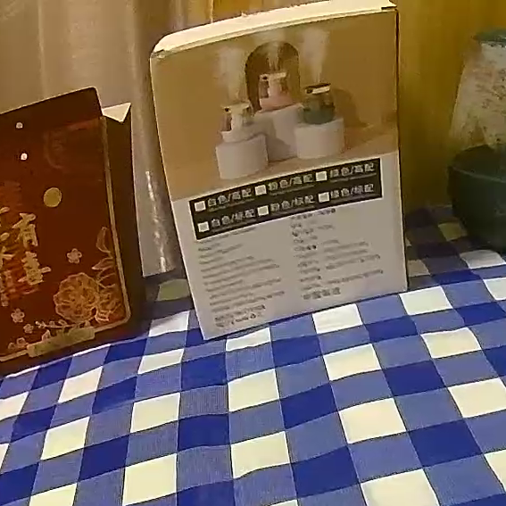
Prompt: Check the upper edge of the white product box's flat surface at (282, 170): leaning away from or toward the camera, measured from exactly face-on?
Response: toward

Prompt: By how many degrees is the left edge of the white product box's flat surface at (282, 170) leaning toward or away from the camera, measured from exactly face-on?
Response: 2 deg toward

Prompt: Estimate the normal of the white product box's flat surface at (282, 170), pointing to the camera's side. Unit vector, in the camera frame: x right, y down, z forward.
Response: x=0.02, y=0.33, z=-0.94

